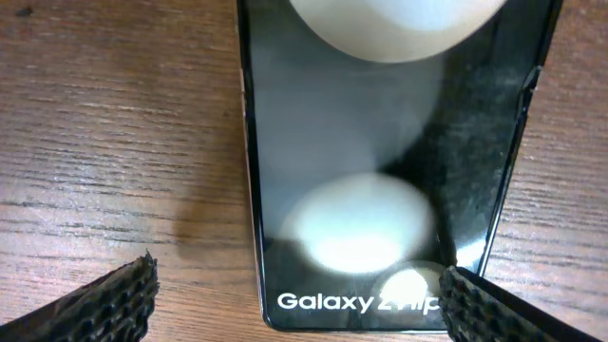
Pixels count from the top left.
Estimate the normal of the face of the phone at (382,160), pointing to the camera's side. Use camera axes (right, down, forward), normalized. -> (-0.04, 0.36, -0.93)
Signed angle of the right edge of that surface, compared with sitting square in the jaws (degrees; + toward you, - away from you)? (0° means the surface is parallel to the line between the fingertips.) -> 2
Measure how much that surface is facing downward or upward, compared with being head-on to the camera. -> 20° downward.
